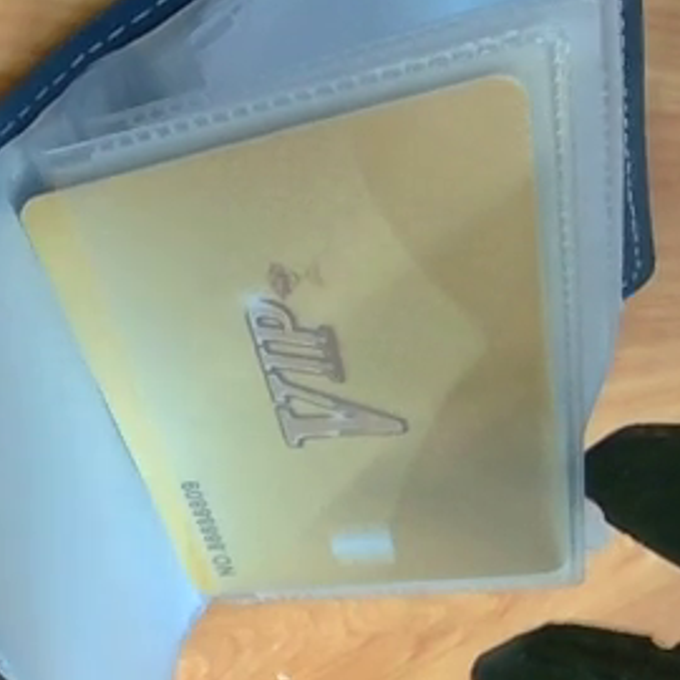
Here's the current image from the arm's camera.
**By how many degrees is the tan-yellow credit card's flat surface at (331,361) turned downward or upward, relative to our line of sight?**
42 degrees down.

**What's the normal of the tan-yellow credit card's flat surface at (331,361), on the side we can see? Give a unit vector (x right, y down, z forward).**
x=-0.02, y=0.66, z=-0.75

